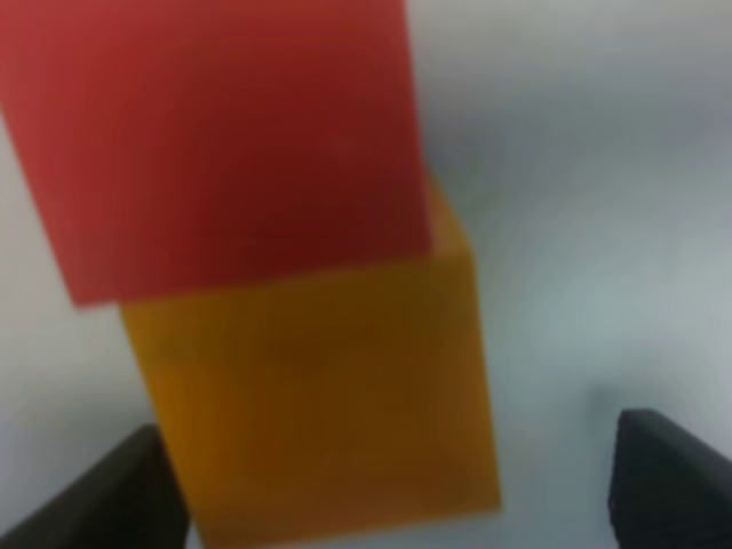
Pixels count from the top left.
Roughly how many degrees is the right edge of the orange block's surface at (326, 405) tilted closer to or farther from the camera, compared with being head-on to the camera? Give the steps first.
Normal (right, down, forward): x=0.09, y=0.39, z=-0.91
Result: farther by 3°

